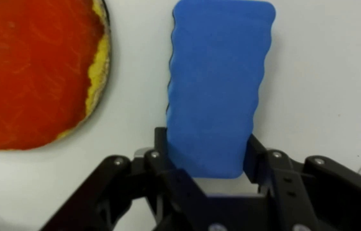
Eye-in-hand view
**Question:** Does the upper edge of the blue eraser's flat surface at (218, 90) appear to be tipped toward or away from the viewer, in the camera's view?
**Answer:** toward

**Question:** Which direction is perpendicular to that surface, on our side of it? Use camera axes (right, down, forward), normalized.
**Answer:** [0.05, 0.31, -0.95]

